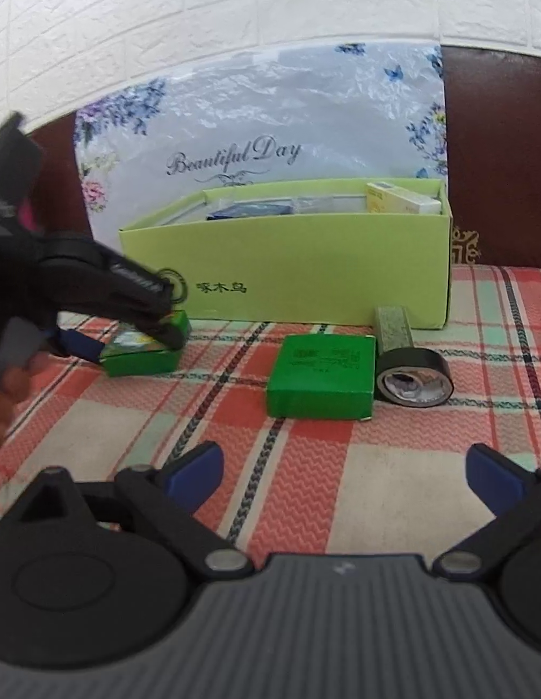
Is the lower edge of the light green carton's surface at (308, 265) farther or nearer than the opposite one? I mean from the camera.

farther

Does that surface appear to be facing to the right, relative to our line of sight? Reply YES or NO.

NO

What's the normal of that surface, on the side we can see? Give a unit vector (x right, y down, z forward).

(-0.34, 0.57, -0.75)

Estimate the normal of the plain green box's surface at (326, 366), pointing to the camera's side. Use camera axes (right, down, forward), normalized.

(-0.14, -0.82, -0.55)

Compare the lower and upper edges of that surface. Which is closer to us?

the lower edge

